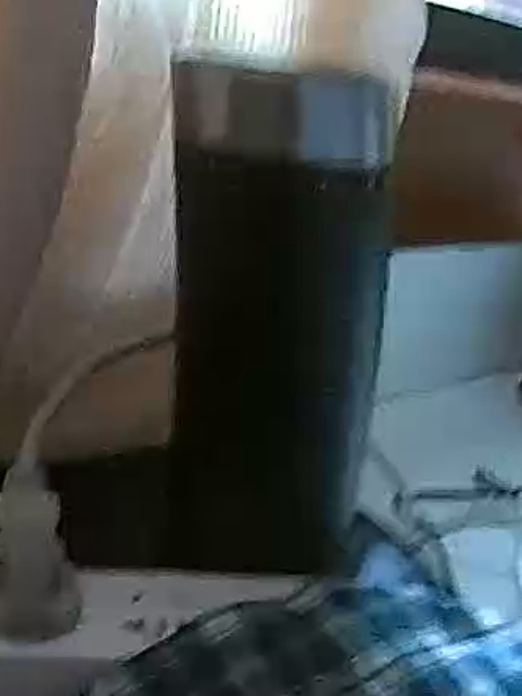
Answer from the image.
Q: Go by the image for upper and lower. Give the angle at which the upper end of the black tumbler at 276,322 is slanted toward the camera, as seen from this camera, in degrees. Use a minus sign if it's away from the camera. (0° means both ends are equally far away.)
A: 21
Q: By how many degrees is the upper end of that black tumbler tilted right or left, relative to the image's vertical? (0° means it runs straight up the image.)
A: Right by 3°
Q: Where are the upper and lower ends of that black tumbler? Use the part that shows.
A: 275,61 and 251,585
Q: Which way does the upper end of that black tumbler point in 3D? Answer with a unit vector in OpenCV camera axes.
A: (0.09, -0.93, -0.35)
